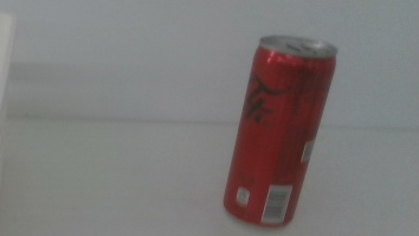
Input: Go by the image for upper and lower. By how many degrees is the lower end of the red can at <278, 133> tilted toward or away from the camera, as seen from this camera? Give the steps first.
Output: Ends: lower <256, 224>; upper <301, 37>
Axis, upper to lower (right, down, forward): [-0.14, 0.91, 0.38]
Result: 24 deg away from the camera
